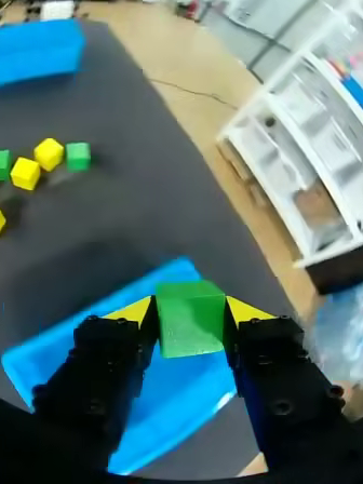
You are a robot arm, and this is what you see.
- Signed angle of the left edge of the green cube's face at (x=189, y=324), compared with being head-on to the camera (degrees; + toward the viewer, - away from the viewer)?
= 8
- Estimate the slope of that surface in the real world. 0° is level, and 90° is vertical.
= 24 degrees
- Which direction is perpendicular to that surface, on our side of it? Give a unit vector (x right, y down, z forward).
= x=0.10, y=-0.01, z=-0.99
